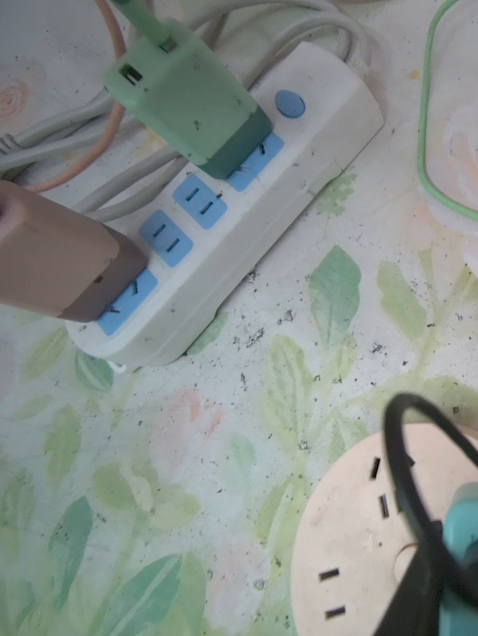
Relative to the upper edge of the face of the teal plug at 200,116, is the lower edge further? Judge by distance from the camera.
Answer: Yes
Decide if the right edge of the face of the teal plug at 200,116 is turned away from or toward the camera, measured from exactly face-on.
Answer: Away
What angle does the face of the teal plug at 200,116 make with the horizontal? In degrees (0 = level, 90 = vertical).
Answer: 88°
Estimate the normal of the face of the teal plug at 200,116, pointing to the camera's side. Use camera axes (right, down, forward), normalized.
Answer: (0.46, 0.56, -0.69)
